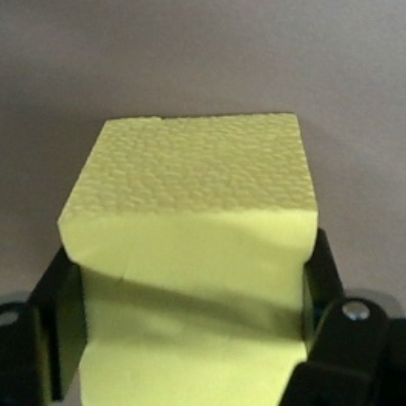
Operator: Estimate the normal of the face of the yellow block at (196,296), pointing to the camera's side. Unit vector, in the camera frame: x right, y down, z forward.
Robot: x=-0.04, y=0.46, z=-0.89
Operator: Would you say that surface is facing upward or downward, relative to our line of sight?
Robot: downward
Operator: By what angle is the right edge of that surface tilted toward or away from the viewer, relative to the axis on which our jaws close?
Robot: 0°
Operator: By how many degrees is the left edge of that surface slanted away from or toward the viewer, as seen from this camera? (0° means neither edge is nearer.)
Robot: away from the viewer by 3°
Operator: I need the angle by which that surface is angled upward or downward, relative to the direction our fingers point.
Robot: downward by 5°
